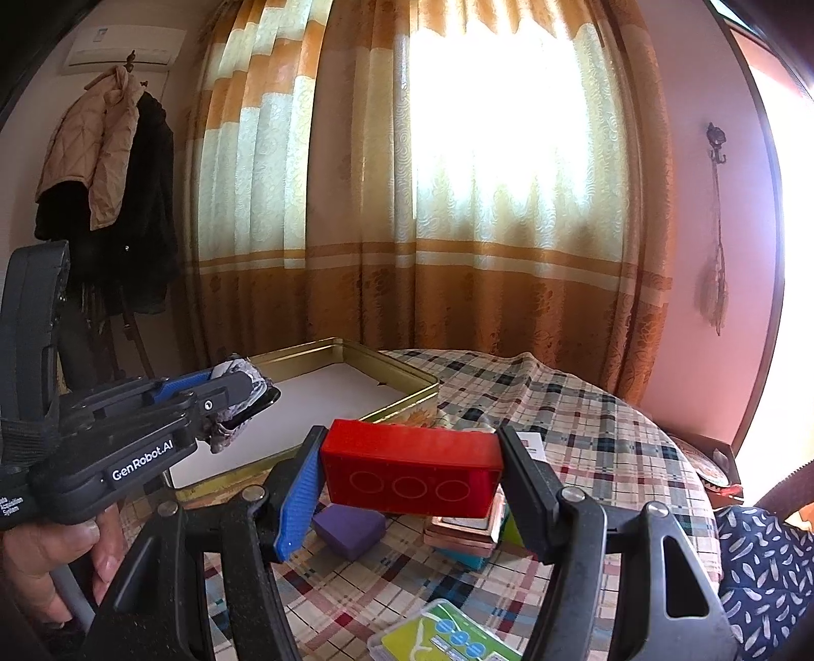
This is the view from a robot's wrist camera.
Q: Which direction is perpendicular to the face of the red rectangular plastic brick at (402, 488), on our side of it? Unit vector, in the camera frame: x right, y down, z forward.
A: (-0.14, 0.27, -0.95)
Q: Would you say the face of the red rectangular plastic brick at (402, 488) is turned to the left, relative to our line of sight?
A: Yes
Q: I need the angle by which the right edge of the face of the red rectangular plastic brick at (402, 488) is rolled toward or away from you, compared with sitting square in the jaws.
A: 8 degrees toward me
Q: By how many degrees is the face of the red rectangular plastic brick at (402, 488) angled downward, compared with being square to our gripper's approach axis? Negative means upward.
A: 5
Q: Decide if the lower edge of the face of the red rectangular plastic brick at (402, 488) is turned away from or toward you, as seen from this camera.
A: Away from me
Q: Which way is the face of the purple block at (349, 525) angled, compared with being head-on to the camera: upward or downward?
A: Upward
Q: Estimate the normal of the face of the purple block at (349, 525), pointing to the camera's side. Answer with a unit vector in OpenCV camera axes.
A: (0.04, -0.95, -0.30)
